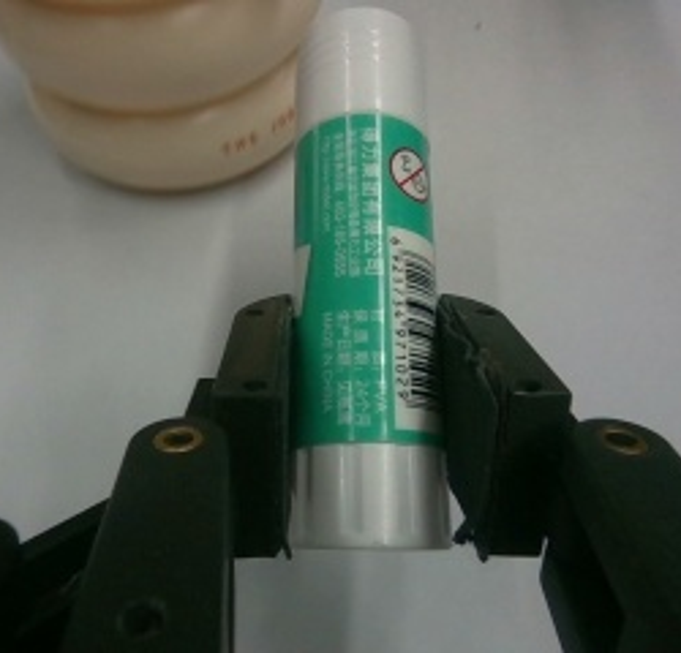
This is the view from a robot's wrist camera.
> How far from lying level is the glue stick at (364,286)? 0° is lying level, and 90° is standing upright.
15 degrees
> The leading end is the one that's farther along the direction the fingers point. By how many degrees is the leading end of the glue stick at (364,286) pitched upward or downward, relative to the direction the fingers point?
57 degrees up
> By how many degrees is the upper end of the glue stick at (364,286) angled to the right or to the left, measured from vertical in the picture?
1 degree left
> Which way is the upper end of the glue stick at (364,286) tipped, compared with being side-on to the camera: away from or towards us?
Away
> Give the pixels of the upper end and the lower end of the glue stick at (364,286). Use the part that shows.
(360,8) and (366,548)
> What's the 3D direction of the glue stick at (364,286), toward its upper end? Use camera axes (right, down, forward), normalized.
(0.00, -0.96, 0.26)
